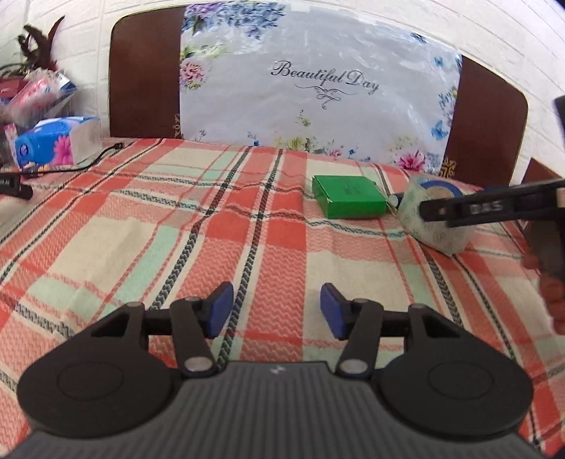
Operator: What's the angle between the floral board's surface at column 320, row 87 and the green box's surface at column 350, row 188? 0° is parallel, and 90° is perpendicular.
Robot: 86 deg
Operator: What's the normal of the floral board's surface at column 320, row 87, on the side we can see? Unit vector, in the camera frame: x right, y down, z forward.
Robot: [-0.05, 0.53, -0.85]
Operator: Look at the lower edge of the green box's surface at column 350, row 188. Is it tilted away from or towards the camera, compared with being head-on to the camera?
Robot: Towards the camera
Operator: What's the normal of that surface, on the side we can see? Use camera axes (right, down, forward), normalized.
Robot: [0.06, -0.81, -0.59]
